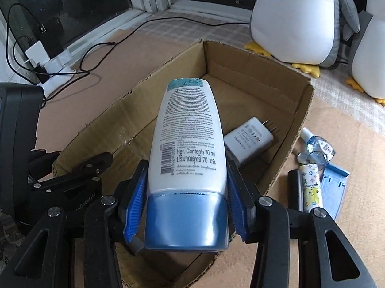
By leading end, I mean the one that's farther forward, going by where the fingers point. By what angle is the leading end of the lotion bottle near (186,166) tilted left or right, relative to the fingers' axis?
right by 3°

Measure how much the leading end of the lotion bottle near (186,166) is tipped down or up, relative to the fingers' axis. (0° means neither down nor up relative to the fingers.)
up by 35°

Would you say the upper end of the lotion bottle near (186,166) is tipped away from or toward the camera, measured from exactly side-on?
away from the camera

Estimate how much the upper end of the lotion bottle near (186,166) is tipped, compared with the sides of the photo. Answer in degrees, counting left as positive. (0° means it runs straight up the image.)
-2

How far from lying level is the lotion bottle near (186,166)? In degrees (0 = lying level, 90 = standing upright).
1°

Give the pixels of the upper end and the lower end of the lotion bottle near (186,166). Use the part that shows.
(190,78) and (182,252)

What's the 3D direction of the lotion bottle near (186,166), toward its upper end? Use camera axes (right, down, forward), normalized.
(0.02, -0.85, 0.52)

